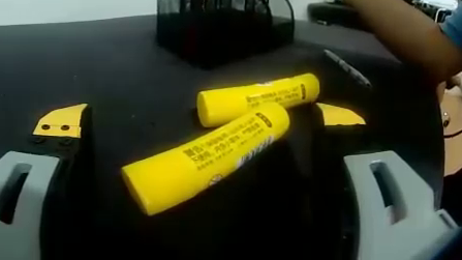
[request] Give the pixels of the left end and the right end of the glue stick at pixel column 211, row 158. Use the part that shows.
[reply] column 130, row 194 and column 285, row 109
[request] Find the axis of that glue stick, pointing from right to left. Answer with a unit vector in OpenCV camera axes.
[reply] x=-0.71, y=0.41, z=-0.58
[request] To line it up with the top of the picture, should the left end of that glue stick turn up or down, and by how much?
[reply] Turn it 29° up.
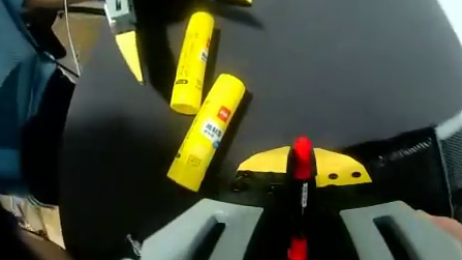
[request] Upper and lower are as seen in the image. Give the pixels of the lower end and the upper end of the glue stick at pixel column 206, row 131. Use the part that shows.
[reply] column 181, row 185 and column 235, row 77
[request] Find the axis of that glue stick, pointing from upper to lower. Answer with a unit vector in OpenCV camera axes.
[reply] x=-0.43, y=0.87, z=-0.23
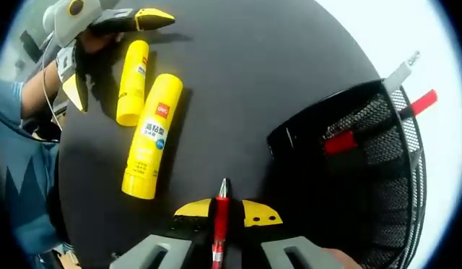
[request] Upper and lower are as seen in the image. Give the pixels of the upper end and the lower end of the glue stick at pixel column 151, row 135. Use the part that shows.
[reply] column 172, row 75 and column 138, row 197
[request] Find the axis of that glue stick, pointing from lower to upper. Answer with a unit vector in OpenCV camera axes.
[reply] x=0.13, y=-0.94, z=0.32
